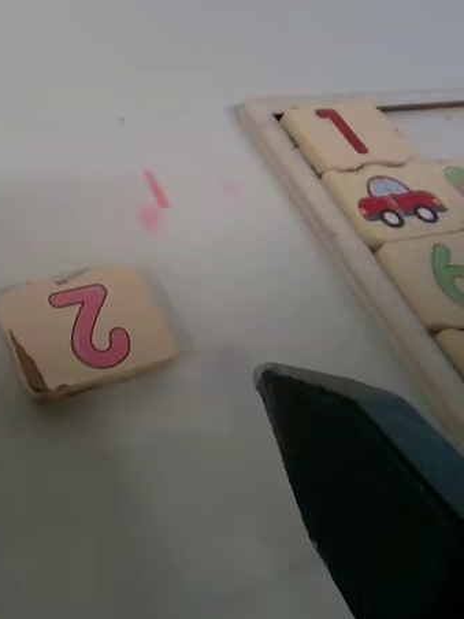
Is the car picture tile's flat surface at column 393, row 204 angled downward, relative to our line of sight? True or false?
false
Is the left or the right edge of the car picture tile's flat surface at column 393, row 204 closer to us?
left
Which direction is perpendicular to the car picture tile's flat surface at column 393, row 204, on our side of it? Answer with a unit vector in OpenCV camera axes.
x=0.40, y=-0.54, z=-0.74
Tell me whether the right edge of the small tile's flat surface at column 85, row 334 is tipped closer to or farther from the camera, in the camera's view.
farther
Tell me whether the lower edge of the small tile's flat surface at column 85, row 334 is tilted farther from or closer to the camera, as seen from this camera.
closer
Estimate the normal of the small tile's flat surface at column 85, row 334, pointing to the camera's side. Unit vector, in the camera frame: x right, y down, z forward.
x=0.38, y=-0.58, z=-0.72
